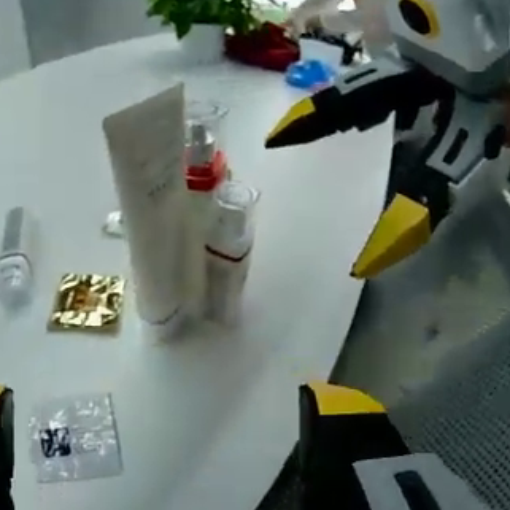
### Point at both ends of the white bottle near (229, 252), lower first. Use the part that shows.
(217, 322) and (238, 183)

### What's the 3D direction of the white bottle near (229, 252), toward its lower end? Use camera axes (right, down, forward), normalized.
[-0.16, 0.73, 0.67]

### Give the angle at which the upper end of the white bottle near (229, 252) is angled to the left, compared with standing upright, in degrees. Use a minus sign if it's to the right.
0

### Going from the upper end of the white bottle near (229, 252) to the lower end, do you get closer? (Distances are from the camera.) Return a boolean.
false

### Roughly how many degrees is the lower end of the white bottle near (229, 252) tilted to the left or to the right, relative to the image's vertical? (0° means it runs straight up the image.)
8° to the left

